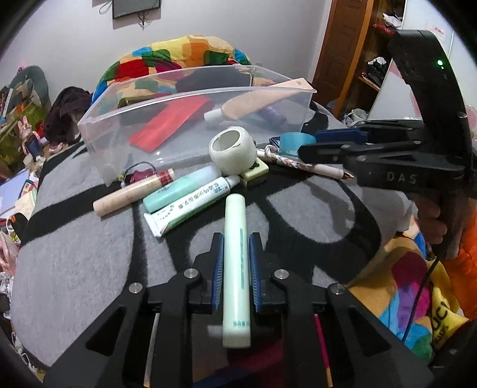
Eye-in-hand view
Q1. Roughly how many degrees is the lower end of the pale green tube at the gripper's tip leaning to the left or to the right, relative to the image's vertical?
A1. 0°.

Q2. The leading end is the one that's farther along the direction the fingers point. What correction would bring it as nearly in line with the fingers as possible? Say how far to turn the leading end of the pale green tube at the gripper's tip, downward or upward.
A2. Turn it down by 31°.

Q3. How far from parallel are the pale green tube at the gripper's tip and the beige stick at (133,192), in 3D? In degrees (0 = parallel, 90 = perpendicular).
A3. 56°.

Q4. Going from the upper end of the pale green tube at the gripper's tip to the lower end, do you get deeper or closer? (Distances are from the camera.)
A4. Closer.

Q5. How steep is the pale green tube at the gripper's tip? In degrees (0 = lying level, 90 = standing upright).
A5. 3°.

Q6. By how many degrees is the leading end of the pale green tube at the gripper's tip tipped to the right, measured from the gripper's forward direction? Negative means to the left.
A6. -1

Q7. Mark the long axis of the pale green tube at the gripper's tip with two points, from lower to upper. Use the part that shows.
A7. (237,348) and (236,193)

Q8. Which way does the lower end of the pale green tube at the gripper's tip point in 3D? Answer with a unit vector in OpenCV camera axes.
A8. x=0.01, y=0.73, z=-0.69

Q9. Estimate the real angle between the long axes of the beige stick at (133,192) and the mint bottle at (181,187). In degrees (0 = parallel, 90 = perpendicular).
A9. 4°.

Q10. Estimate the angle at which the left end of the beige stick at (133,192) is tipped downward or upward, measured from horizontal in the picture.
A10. Down by 27°.

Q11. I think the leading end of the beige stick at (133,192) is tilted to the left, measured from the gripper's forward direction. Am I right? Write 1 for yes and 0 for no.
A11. 0

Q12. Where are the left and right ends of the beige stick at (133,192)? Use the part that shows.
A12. (94,213) and (174,173)

